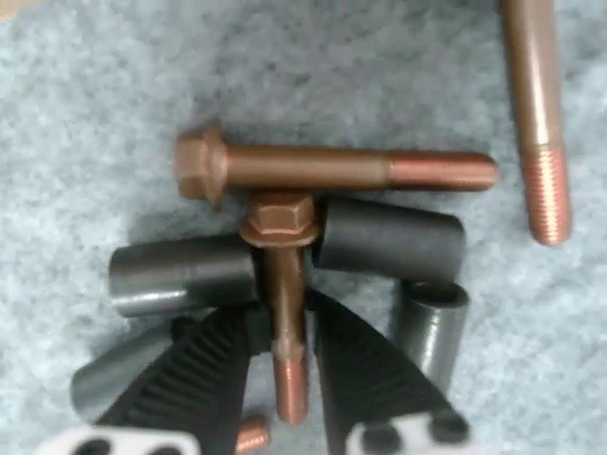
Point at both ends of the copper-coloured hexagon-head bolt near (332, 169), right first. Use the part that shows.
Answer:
(498, 171) and (174, 165)
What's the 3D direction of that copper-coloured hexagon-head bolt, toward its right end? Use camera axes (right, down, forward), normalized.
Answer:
[0.99, 0.00, 0.14]
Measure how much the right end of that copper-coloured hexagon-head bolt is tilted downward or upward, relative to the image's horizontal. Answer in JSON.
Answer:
{"direction": "down", "degrees": 1}
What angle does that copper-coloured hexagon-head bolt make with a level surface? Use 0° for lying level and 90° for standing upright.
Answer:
5 deg
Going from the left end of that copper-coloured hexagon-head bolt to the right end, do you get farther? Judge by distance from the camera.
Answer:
yes
